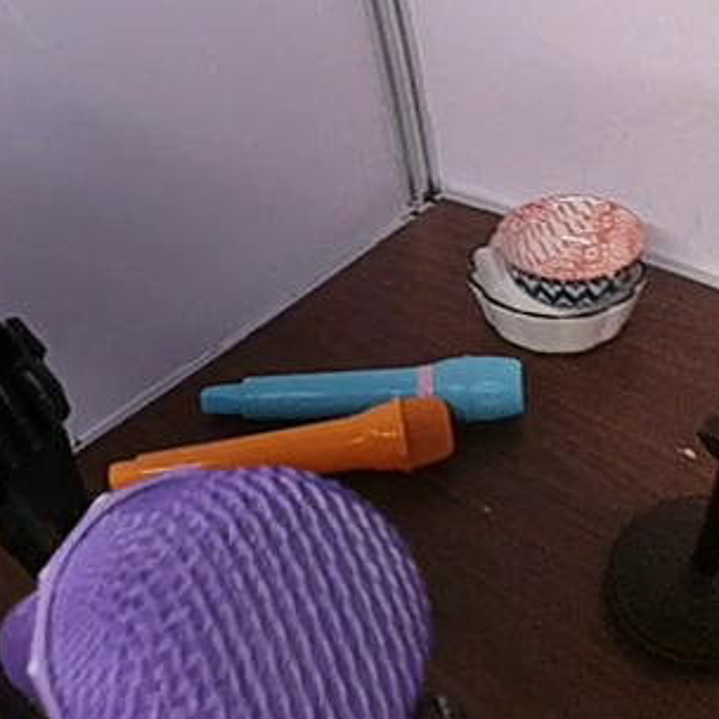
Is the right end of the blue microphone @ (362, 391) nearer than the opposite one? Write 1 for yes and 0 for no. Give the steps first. Ends: right (523, 378); left (202, 402)
Axis, left to right (right, down, forward): [0.96, -0.08, -0.26]
Result: 1
